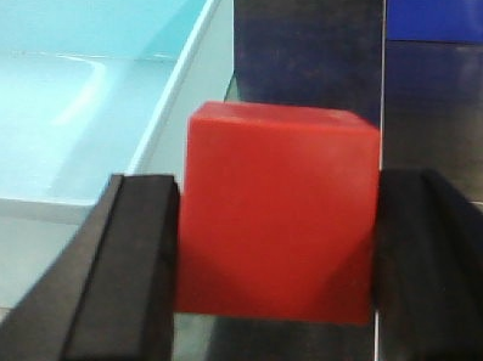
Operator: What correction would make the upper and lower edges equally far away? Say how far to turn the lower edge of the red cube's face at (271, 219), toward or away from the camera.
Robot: Turn it 26 degrees toward the camera
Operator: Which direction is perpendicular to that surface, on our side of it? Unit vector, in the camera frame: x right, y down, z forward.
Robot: (-0.01, 0.38, -0.92)
